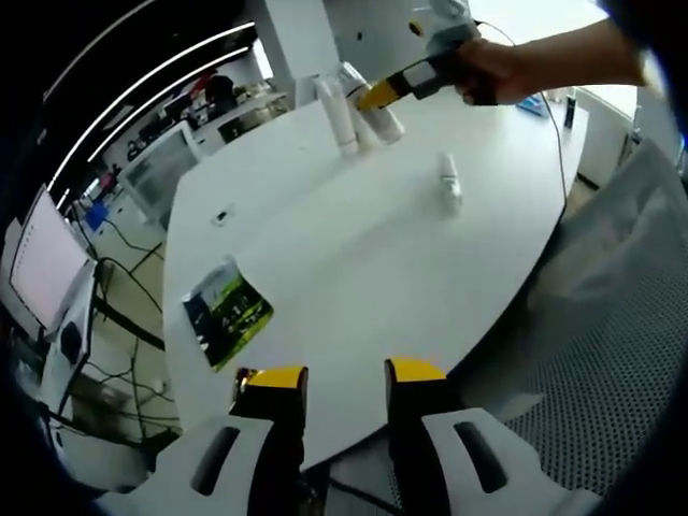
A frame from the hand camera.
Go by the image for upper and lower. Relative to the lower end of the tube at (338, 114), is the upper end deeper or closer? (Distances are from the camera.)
Closer.
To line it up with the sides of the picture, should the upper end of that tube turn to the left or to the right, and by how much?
Turn it to the right by 20°.
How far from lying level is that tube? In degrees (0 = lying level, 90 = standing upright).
86°.
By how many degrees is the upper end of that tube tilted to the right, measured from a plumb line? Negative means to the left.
-4
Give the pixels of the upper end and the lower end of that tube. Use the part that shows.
(323, 75) and (351, 153)
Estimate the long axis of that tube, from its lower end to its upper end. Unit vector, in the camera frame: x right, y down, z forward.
[-0.30, -0.61, -0.73]
